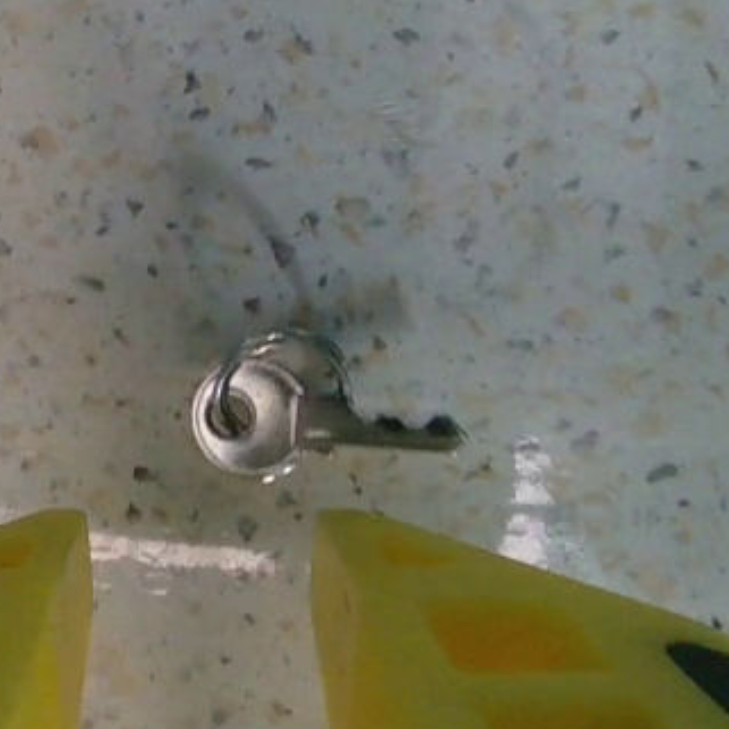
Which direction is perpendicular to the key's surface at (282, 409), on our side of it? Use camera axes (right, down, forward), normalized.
(0.03, 0.32, -0.95)
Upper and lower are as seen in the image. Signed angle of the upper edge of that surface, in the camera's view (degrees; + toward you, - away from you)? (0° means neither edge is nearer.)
21
